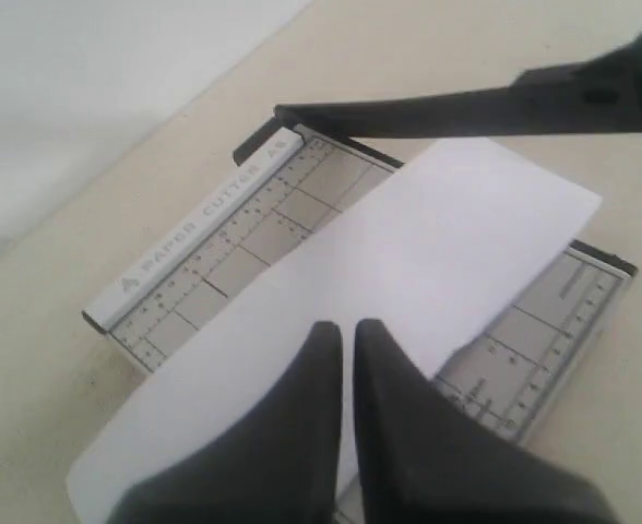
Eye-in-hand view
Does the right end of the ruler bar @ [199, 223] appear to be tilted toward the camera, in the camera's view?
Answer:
nope
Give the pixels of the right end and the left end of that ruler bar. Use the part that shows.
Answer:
[297, 132] and [91, 323]
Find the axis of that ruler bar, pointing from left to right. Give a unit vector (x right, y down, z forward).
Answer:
x=0.66, y=-0.71, z=0.27
